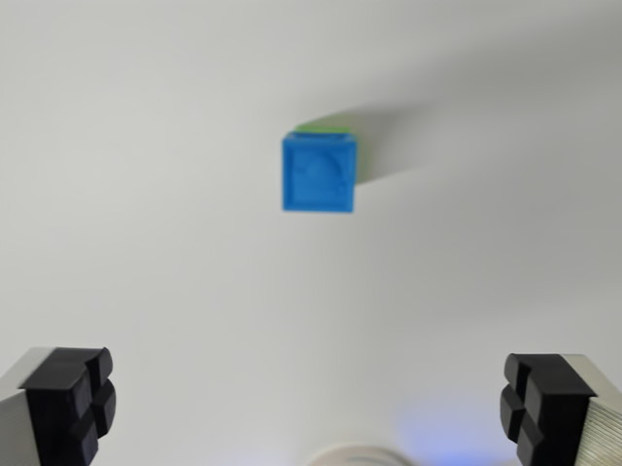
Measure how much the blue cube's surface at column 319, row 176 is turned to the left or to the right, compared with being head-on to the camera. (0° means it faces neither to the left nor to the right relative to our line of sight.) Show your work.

Normal (right, down, forward): [-0.01, 0.29, -0.96]
Result: 0 degrees

